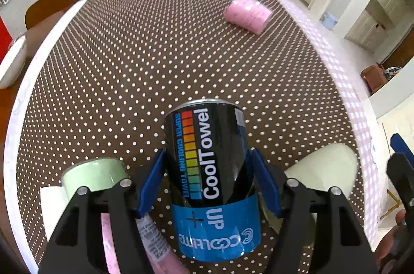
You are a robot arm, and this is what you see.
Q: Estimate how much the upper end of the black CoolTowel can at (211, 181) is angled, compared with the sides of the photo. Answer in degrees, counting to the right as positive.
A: -7
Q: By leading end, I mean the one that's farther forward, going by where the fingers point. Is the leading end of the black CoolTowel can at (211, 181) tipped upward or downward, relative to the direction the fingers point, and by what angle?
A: Upward by 53°
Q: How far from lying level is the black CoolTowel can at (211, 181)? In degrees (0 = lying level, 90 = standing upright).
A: 3°
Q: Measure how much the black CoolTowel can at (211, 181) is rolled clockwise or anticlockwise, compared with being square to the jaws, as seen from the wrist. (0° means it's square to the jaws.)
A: Anticlockwise by 8°
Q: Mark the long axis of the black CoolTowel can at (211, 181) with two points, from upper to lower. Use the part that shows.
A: (202, 99) and (221, 261)
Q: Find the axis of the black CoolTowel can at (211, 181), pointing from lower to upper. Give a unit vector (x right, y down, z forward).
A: (-0.11, -0.97, 0.21)
